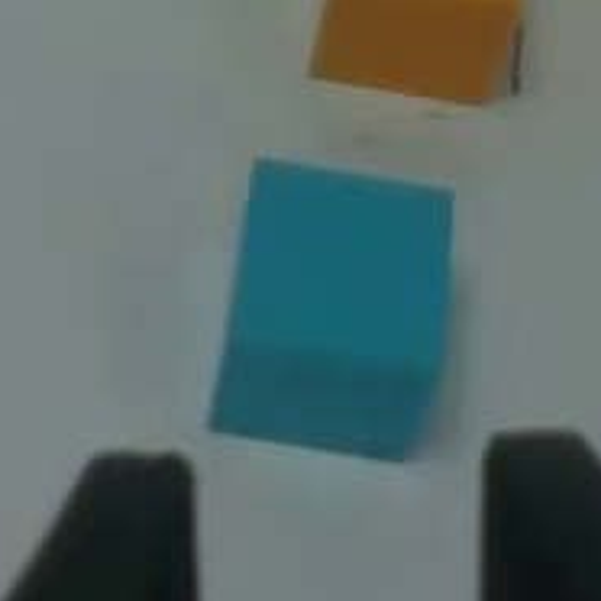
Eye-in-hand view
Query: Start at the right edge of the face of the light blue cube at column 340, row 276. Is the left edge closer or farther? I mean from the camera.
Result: closer
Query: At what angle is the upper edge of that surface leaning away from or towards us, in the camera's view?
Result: away by 26°
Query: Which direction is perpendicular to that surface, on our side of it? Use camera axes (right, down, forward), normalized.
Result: (0.13, -0.43, -0.90)
